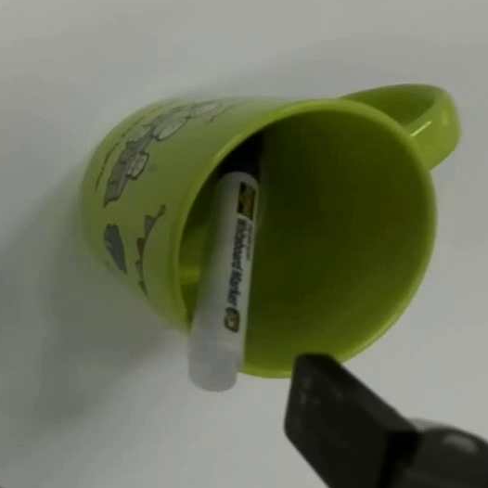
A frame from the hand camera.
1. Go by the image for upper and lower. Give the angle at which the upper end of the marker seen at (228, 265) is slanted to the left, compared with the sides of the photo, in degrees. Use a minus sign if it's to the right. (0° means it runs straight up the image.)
-7
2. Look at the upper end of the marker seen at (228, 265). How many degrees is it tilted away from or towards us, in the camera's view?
51 degrees away.
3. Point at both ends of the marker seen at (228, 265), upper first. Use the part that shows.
(243, 135) and (213, 391)
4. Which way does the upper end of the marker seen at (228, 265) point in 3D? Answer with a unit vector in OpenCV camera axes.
x=0.05, y=-0.63, z=0.77
